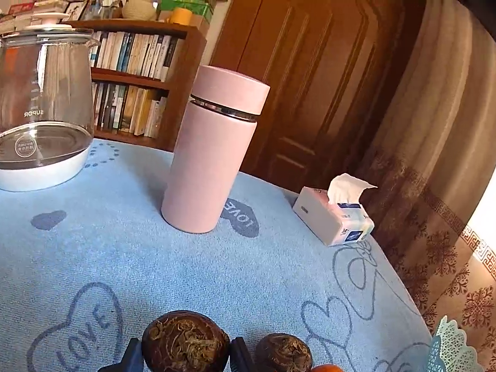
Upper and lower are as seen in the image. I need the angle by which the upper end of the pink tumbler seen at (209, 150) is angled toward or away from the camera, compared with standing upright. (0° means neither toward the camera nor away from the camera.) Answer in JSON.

{"direction": "toward", "degrees": 1}

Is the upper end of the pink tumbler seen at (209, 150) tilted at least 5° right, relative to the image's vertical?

Yes.

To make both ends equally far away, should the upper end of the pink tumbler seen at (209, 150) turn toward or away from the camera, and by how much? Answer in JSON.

{"turn": "away", "degrees": 20}

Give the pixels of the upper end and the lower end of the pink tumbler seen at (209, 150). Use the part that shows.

(235, 71) and (184, 231)

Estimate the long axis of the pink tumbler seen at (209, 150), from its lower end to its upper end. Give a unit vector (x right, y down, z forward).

[0.37, -0.85, -0.38]

